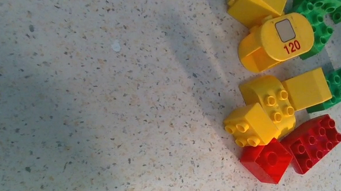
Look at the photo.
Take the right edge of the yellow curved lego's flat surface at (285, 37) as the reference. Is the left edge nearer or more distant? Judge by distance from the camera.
nearer
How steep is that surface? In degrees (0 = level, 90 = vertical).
1°
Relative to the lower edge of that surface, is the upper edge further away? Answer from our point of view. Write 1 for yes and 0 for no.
1
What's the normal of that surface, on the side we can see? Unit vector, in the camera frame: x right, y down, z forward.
x=0.34, y=-0.25, z=-0.90
